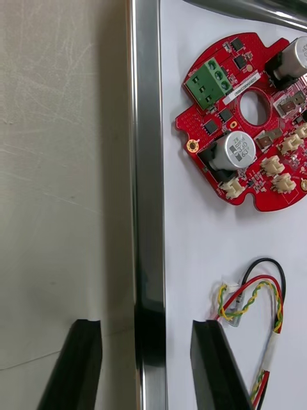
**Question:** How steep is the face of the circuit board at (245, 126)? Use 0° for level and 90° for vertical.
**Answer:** 5 degrees

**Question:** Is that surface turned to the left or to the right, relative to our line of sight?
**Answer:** right

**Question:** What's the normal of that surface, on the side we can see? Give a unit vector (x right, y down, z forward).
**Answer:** [0.35, 0.03, -0.94]

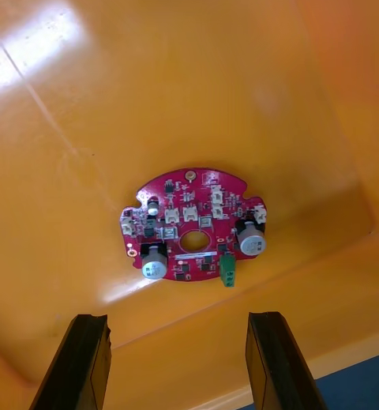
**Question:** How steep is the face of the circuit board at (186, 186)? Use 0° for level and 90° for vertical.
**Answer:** 9 degrees

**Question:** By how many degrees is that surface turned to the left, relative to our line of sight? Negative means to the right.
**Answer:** -4

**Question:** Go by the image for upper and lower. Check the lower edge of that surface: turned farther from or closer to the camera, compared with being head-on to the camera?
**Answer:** farther

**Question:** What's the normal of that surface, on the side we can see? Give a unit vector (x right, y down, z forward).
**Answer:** [0.06, 0.57, -0.82]

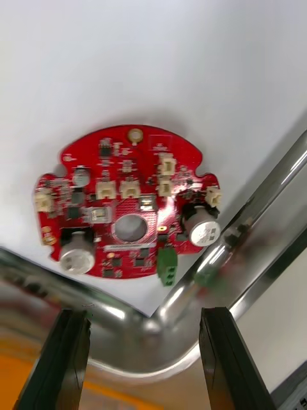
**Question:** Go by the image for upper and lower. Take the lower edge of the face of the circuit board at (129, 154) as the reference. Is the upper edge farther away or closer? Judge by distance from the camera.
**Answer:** closer

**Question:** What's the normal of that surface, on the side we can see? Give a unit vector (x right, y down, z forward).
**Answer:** [0.19, 0.51, -0.84]

